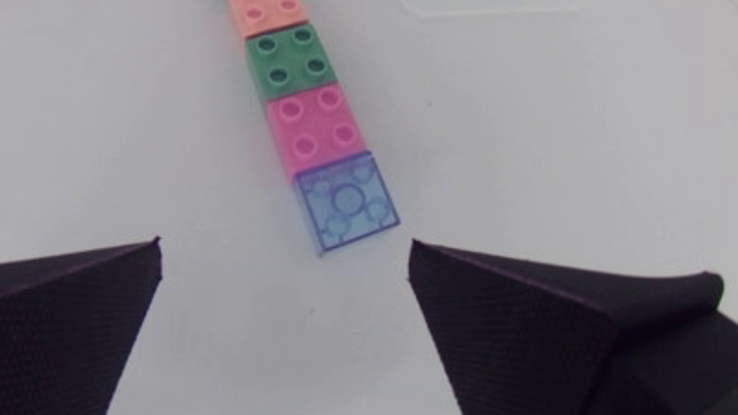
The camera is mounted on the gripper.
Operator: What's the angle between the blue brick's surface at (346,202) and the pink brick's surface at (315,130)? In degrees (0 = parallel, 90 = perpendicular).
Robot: 1 degree
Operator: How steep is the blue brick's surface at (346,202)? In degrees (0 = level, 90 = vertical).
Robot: 3 degrees
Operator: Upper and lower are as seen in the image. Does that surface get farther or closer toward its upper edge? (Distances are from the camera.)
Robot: Farther
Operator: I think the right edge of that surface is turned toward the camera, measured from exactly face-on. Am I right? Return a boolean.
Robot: False
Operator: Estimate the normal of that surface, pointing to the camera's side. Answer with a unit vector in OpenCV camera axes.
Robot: x=0.21, y=-0.18, z=-0.96
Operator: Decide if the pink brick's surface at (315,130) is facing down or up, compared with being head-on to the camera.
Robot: Up
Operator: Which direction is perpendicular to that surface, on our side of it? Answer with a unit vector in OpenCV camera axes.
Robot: x=0.20, y=-0.20, z=-0.96
